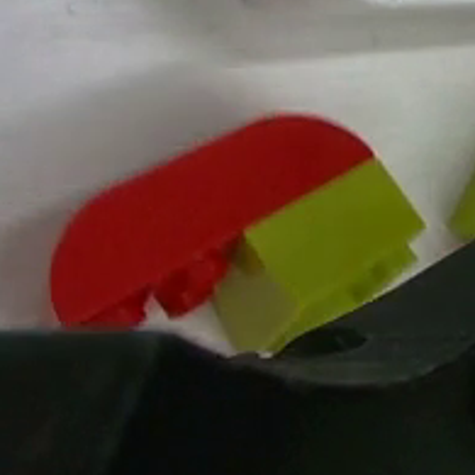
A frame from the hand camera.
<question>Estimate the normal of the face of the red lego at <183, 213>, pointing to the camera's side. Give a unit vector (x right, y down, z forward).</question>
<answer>x=0.17, y=-0.29, z=-0.94</answer>
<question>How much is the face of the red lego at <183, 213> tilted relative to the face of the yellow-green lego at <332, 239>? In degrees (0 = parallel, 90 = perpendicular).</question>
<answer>3°.</answer>
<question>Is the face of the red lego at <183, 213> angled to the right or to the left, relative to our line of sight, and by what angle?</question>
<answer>To the right by 8°.</answer>
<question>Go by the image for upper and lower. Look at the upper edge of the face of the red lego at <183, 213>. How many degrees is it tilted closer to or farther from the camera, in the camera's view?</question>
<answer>Farther from the camera by 19°.</answer>
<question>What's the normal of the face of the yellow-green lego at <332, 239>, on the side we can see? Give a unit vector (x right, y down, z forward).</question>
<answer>x=0.21, y=-0.28, z=-0.94</answer>
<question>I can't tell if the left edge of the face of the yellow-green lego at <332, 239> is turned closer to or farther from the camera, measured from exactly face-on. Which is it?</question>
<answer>Closer to the camera.</answer>
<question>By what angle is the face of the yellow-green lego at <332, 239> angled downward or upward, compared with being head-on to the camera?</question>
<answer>Upward by 17°.</answer>
